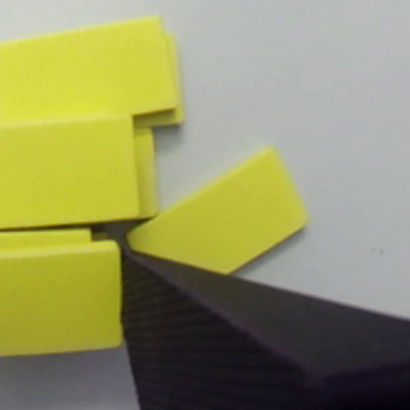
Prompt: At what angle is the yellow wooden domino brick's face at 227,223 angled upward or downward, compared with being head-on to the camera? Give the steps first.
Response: Normal (right, down, forward): [0.22, 0.13, -0.97]
Result: 9 degrees downward

